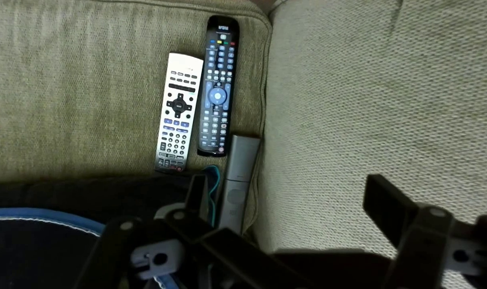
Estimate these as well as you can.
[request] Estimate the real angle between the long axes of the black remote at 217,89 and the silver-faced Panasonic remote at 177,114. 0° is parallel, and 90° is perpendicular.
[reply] 6°.
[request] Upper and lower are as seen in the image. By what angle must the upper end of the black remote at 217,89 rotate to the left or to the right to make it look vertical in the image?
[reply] Turn it 5° to the left.
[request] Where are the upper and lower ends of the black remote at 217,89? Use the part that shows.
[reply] 223,16 and 212,156
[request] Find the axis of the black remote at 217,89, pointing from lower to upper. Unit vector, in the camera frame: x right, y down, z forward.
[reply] [0.11, -0.96, -0.25]
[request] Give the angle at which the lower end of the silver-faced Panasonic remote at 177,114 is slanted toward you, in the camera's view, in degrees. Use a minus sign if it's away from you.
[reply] -15
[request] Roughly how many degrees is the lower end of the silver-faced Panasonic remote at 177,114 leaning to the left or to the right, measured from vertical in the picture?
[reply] 7° to the left.
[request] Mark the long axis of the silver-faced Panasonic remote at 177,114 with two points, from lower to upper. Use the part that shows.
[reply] 170,172 and 185,54
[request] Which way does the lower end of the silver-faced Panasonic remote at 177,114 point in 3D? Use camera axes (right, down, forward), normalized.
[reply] [-0.19, 0.93, 0.31]
